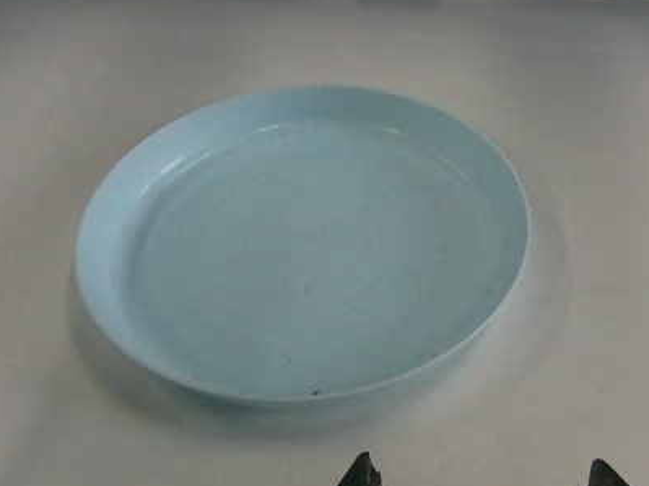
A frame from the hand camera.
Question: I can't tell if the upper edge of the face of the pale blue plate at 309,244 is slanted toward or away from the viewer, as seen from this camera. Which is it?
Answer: Away from the viewer.

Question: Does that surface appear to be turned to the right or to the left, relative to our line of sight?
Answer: To the left.

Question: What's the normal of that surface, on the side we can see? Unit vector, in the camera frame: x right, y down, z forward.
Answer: (-0.09, -0.70, -0.71)

